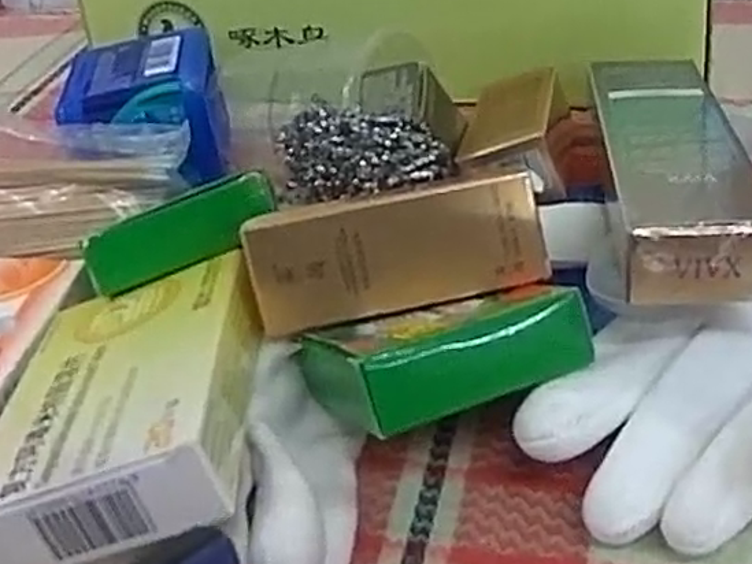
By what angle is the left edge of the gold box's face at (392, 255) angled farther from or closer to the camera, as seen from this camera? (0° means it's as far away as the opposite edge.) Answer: Farther from the camera by 3 deg.
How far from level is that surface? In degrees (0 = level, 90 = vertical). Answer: 64 deg.
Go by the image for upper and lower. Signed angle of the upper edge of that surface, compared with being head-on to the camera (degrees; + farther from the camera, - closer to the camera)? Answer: -10
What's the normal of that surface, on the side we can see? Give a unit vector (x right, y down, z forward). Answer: x=-0.06, y=0.19, z=-0.98
